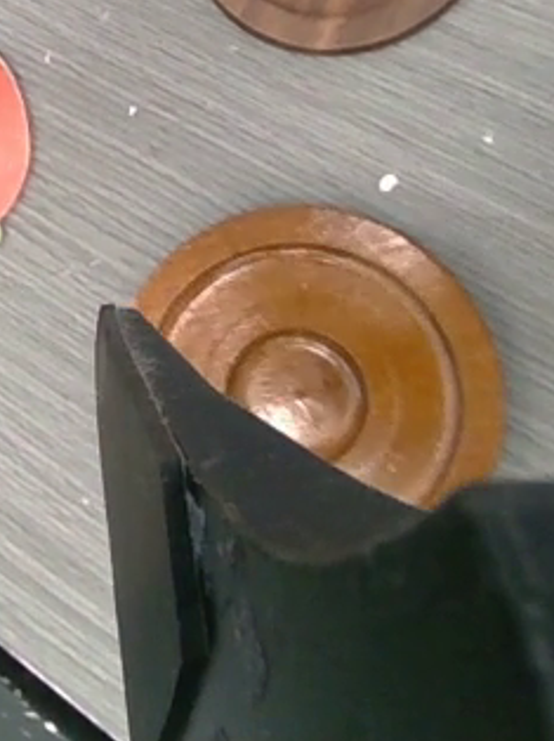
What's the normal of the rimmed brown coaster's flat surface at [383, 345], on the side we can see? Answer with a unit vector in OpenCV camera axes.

[-0.21, 0.13, -0.97]

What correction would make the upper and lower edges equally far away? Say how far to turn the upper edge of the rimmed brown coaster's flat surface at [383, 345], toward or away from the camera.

turn it 6° away from the camera

